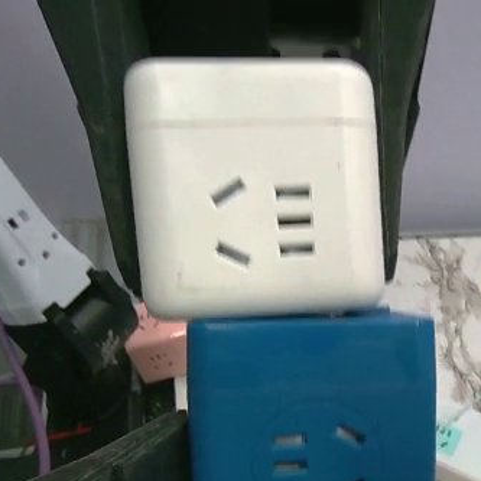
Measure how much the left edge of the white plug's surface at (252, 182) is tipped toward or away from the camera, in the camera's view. away from the camera by 3 degrees
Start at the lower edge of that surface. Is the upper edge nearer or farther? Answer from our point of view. farther
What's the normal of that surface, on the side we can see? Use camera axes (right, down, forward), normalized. [-0.07, -0.14, -0.99]
